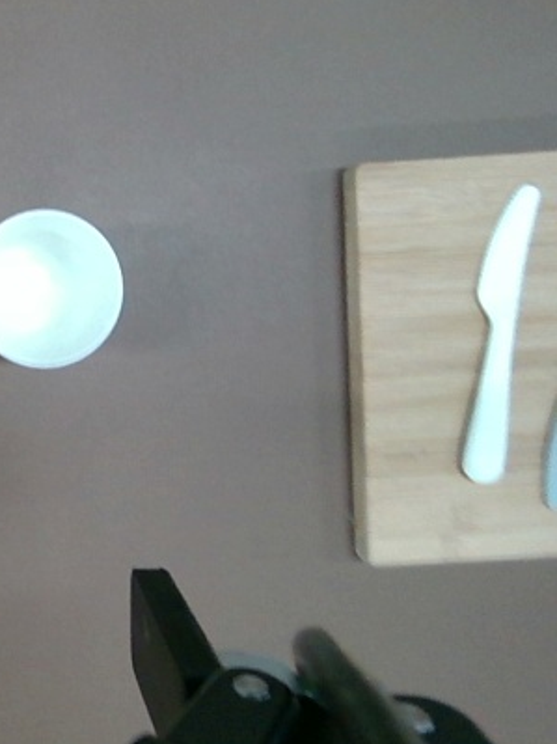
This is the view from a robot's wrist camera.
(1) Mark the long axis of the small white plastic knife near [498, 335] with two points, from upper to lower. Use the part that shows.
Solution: [515, 185] and [482, 483]
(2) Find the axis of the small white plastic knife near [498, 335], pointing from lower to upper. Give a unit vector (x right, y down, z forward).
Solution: [0.10, -0.99, -0.07]
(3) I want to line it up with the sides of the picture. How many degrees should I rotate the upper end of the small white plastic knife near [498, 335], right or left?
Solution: turn it left by 6 deg
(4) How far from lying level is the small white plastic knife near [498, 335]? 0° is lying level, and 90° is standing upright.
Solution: 1 deg
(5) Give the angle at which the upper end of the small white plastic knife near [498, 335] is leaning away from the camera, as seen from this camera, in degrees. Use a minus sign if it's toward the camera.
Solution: 0
